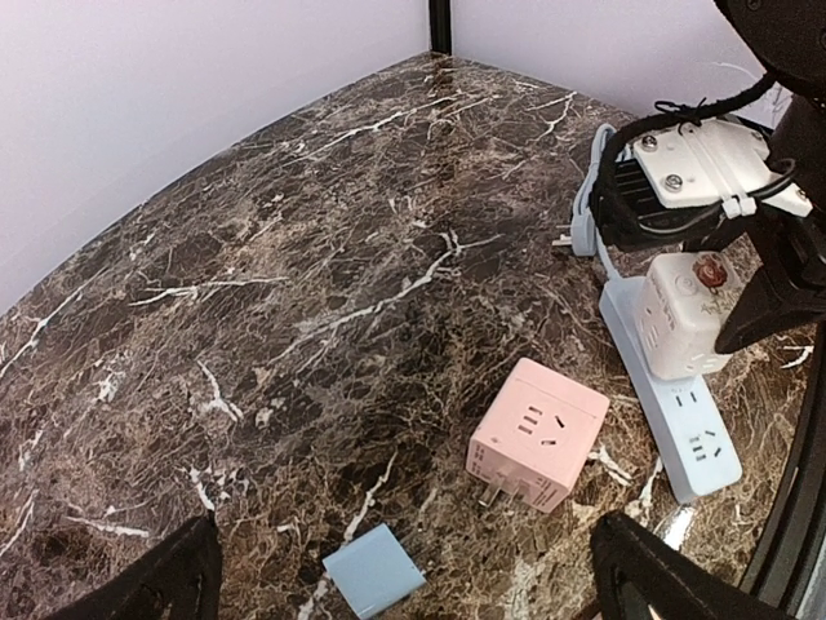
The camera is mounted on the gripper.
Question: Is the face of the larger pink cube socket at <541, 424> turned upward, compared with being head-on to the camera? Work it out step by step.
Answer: Normal (right, down, forward): x=-0.07, y=-0.62, z=-0.79
Result: yes

